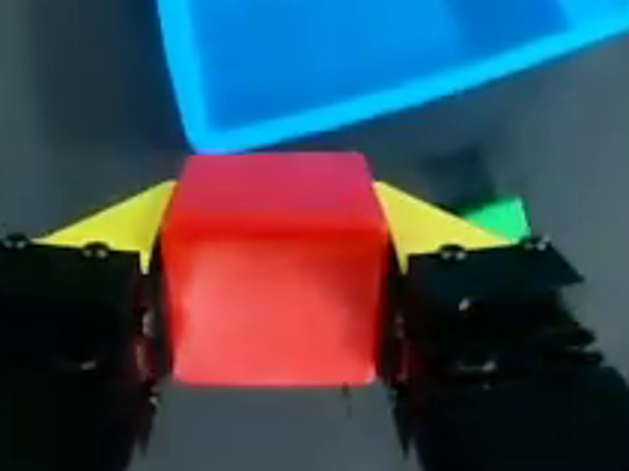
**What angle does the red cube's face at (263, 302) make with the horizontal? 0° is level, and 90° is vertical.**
19°.

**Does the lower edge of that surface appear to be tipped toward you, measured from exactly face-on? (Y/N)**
N

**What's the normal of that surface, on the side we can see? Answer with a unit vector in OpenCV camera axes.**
[0.06, 0.39, -0.92]

